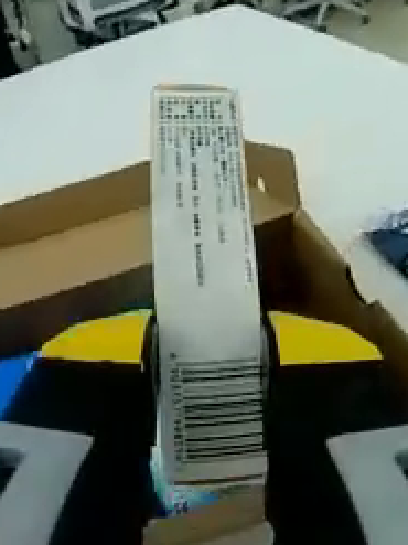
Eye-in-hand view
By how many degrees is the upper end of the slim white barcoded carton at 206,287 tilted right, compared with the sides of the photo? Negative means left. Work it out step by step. Ends: upper 192,84; lower 221,485
Result: -4
